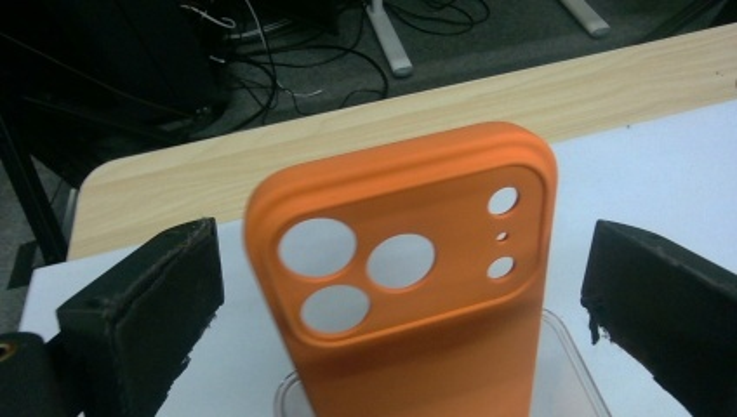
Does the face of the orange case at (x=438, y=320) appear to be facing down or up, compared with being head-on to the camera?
Down.
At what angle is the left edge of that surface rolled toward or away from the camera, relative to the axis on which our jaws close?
11 deg toward.
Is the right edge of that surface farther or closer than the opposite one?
Farther.
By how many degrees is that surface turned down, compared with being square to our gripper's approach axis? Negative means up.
8
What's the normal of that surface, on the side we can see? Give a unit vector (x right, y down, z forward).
x=0.19, y=0.45, z=-0.87
